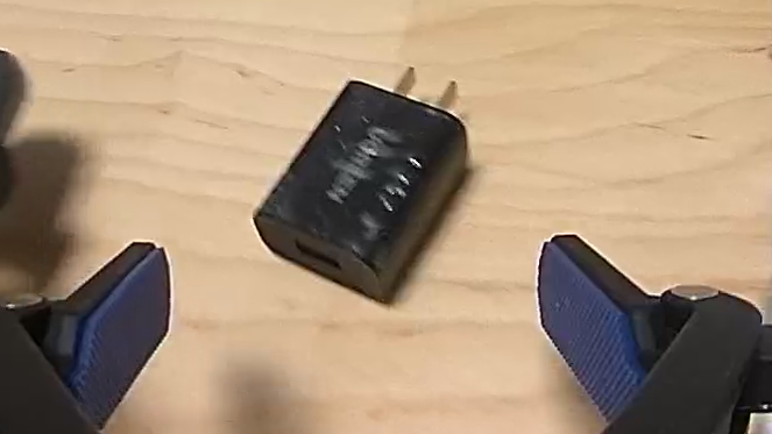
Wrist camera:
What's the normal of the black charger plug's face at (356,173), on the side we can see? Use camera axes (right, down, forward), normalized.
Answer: [-0.13, -0.51, -0.85]
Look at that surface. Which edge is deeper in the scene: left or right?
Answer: left
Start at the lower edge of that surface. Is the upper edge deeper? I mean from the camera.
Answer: yes
